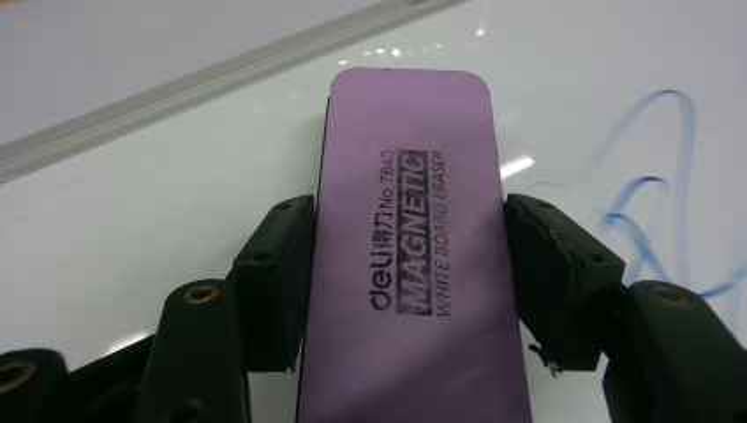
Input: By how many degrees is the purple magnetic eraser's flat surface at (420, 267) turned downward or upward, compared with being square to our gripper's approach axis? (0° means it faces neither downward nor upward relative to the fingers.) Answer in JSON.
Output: {"direction": "up", "degrees": 42}
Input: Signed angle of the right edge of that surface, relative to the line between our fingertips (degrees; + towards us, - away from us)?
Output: -1
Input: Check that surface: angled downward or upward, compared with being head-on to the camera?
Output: Up.
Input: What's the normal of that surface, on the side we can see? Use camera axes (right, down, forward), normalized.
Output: (0.02, -0.42, -0.91)
